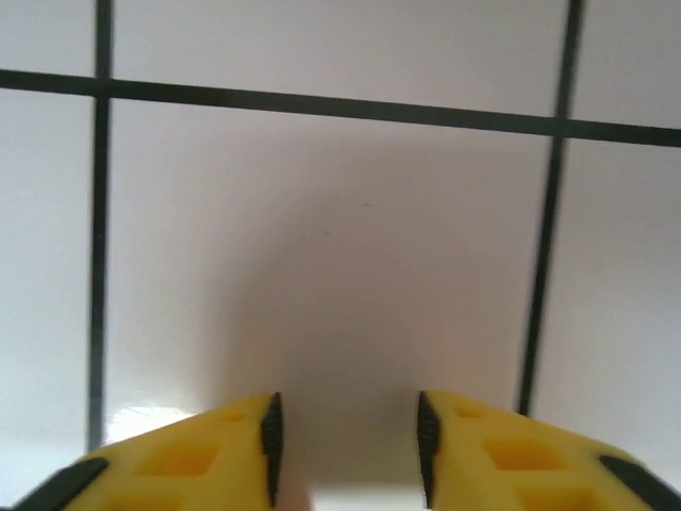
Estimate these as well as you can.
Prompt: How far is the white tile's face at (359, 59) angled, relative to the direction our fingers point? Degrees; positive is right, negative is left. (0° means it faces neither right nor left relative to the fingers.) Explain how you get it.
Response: Normal (right, down, forward): x=0.02, y=0.10, z=-1.00
Fingers: x=0.00, y=-0.44, z=0.90
Result: 2

